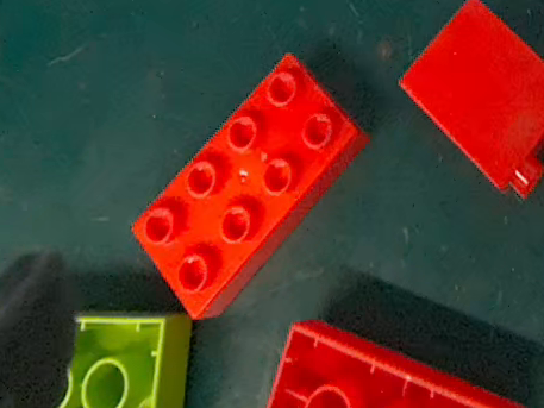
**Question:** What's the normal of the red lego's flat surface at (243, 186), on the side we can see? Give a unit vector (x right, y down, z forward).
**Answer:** [-0.29, -0.03, -0.96]

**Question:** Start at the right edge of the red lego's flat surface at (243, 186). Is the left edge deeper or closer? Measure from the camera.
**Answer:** Deeper.

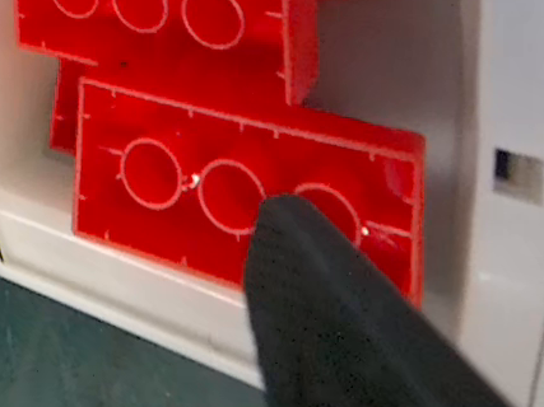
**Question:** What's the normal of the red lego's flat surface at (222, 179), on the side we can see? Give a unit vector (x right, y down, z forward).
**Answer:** [-0.15, 0.15, -0.98]

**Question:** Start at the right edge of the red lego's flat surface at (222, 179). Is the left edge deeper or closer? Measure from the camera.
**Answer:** Deeper.

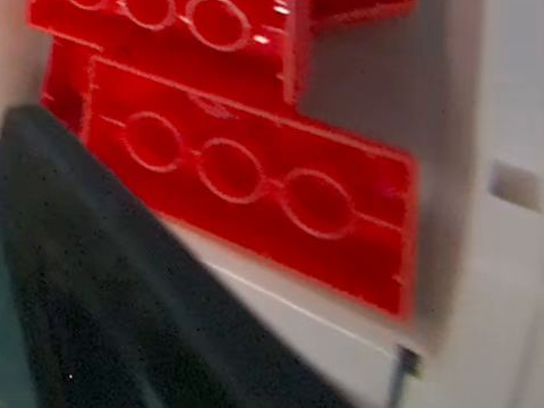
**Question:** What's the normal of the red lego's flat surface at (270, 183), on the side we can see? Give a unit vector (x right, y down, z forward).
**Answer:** [-0.08, 0.06, -1.00]

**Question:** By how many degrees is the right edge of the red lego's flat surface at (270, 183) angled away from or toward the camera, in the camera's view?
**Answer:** 4° toward the camera.

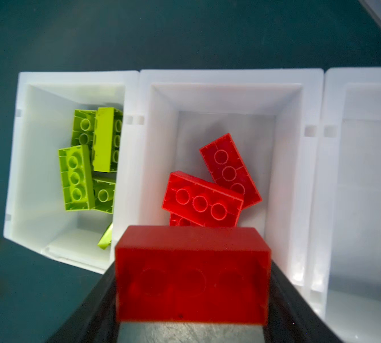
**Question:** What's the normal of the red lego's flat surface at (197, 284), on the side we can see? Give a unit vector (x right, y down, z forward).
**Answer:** [0.03, 0.16, -0.99]

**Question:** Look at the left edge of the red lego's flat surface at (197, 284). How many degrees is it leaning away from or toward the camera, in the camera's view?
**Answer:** 4° toward the camera.

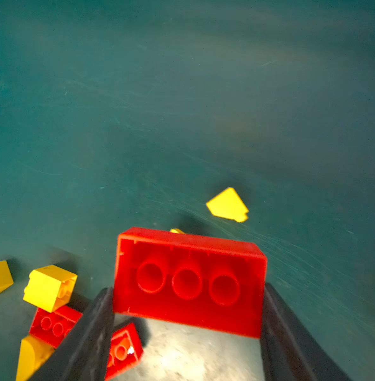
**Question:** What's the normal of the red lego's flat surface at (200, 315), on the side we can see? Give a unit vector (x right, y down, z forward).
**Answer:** [-0.01, -0.05, -1.00]

